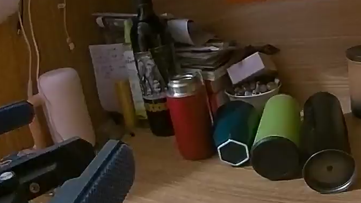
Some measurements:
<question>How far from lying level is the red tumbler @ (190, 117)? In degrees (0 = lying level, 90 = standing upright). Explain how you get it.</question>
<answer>Ends: upper (182, 74); lower (198, 160)
Axis, lower to upper (right, down, forward): [-0.17, -0.95, -0.26]
Up: [-0.19, -0.93, -0.31]
Result: 87 deg</answer>
